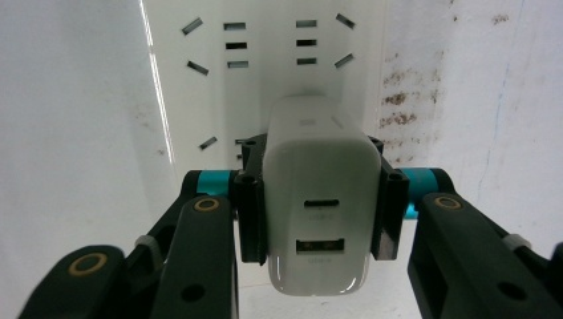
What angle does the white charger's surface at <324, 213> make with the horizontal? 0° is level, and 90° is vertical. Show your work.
Normal (right, down, forward): (0.03, 0.34, -0.94)
Up: (0.12, 0.37, -0.92)
Result: 6 degrees
